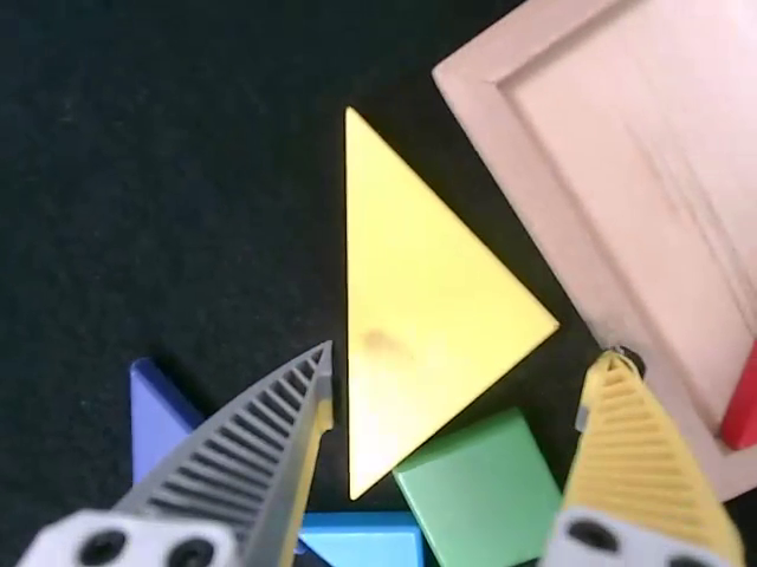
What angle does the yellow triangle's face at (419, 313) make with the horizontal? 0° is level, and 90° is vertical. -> 2 deg
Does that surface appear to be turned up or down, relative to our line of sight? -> Down
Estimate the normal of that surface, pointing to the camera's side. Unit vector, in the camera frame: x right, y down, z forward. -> x=-0.11, y=0.21, z=-0.97
